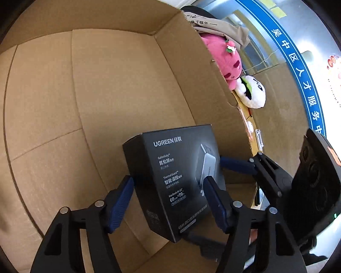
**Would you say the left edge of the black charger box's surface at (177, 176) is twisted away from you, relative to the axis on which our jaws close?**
No.

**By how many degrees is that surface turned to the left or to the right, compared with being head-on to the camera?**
To the right by 40 degrees.

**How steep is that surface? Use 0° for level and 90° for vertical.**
3 degrees.

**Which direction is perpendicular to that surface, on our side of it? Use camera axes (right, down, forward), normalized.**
[0.61, -0.23, -0.76]

